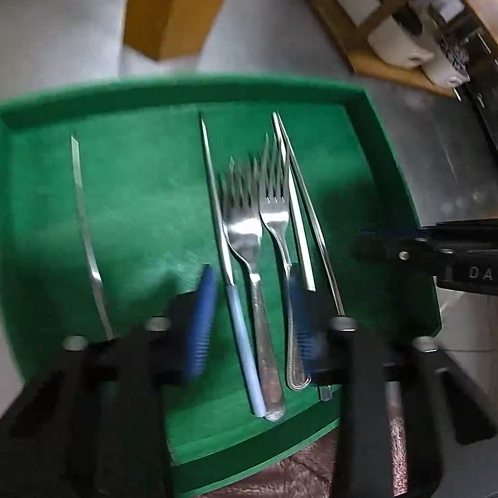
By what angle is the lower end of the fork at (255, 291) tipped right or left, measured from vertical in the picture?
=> right by 9 degrees
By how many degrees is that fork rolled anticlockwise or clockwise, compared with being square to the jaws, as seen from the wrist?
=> anticlockwise by 11 degrees
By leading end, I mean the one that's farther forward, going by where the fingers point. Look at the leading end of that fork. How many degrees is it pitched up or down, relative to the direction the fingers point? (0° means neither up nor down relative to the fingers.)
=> up by 61 degrees
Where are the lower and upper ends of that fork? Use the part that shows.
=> (278, 421) and (234, 158)
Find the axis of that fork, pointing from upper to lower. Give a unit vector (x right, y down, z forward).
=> x=0.16, y=0.98, z=-0.07
